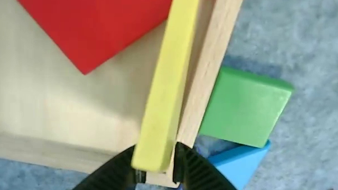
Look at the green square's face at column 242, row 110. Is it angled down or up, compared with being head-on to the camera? down
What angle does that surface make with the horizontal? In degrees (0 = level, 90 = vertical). 2 deg
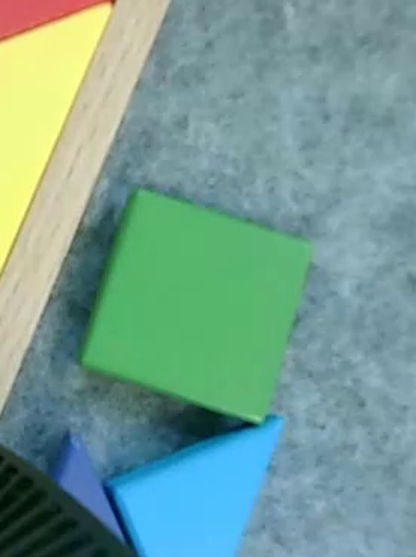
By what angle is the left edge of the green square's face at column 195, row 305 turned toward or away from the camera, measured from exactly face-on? 18 deg toward
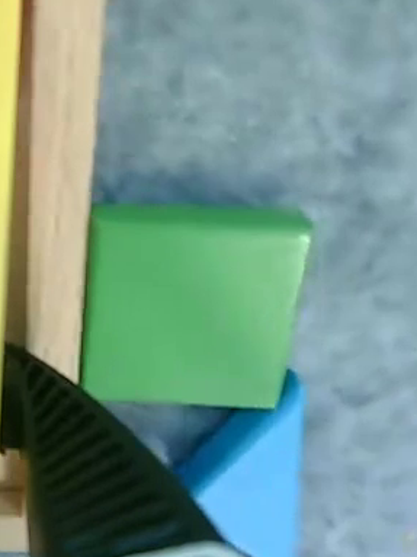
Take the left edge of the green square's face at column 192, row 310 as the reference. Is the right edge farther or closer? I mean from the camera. farther
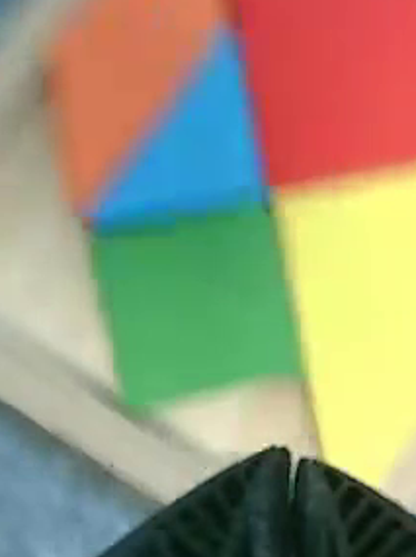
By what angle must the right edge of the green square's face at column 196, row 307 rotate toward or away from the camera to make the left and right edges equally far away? turn it 7 deg away from the camera
